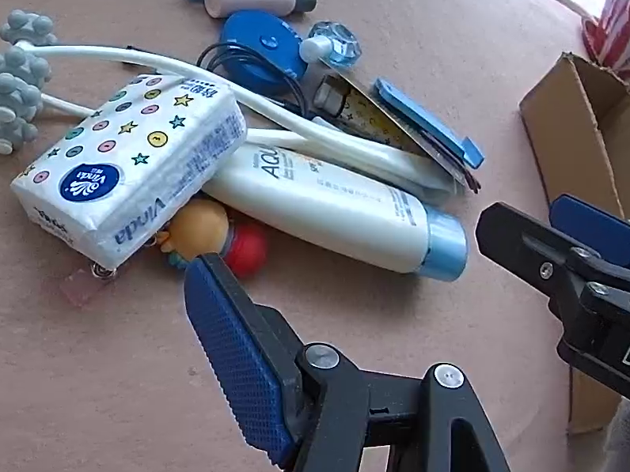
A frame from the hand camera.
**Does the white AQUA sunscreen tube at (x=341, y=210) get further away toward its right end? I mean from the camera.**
yes

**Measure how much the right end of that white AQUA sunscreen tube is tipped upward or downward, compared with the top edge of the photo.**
downward by 20 deg

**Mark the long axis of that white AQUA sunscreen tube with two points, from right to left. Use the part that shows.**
(x=467, y=258) and (x=212, y=163)

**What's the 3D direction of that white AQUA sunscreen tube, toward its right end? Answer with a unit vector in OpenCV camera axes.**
[0.87, 0.31, 0.37]

